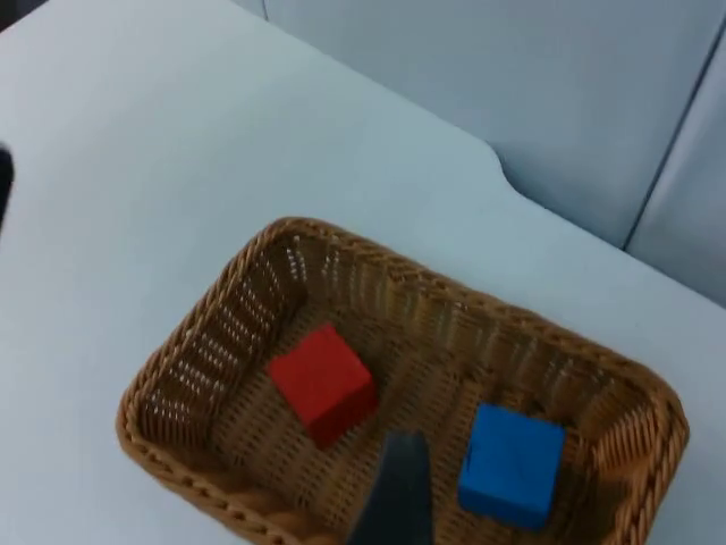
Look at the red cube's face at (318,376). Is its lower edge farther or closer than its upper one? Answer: closer
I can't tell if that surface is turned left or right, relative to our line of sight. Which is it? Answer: left
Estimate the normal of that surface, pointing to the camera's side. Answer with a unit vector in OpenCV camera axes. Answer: (-0.09, -0.53, -0.84)
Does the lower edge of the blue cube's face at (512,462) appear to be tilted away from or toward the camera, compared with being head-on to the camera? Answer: toward
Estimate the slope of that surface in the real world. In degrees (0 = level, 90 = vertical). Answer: 2°
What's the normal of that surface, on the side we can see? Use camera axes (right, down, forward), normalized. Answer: (-0.10, -0.51, -0.86)
